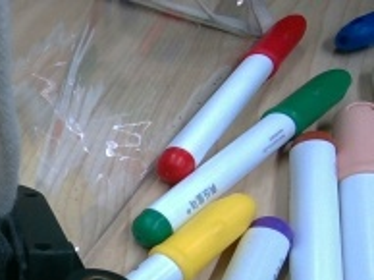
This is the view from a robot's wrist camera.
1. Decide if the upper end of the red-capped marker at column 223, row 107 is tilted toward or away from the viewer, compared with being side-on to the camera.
away from the viewer
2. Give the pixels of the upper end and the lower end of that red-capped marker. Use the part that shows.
column 300, row 16 and column 162, row 179
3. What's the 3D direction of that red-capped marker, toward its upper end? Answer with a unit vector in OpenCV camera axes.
(0.41, -0.54, 0.73)
